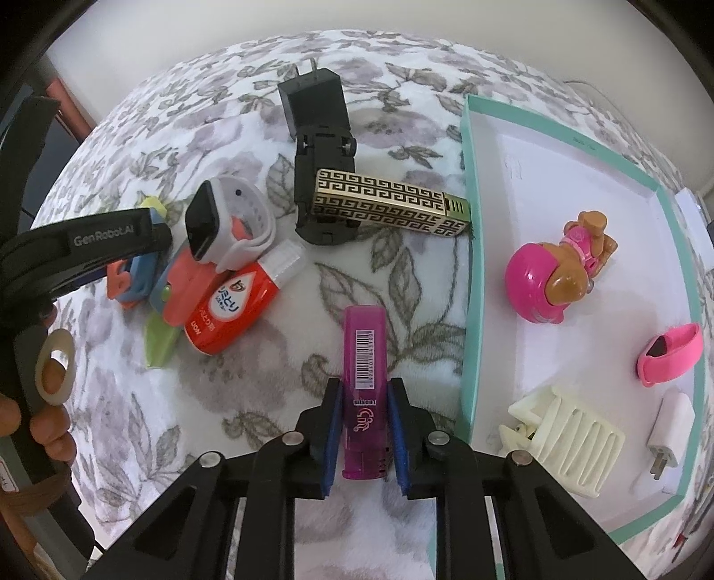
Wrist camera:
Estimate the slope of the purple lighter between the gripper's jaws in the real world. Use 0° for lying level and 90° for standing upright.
7 degrees.
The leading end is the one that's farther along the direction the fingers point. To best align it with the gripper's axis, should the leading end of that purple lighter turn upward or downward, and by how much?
Turn it downward by 54 degrees.
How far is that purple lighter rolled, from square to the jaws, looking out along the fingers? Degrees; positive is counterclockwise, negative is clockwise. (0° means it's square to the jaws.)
1
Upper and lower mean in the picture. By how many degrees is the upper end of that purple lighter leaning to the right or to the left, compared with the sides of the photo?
To the left by 1 degree.
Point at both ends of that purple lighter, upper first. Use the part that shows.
(363, 305) and (365, 479)
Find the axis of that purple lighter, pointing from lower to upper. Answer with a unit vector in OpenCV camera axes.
[0.00, -0.89, 0.45]
